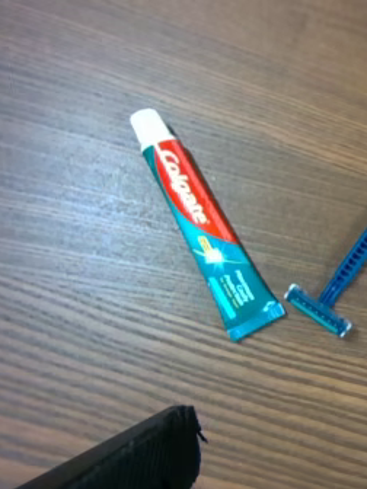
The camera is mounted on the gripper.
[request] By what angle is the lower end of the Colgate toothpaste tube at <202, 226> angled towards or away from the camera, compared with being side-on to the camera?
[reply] Towards by 13°
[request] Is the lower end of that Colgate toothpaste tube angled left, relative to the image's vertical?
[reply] No
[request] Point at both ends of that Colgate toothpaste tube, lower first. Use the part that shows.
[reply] <258, 329> and <140, 110>
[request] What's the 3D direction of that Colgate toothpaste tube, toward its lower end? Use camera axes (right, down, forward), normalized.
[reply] (0.42, 0.88, -0.19)
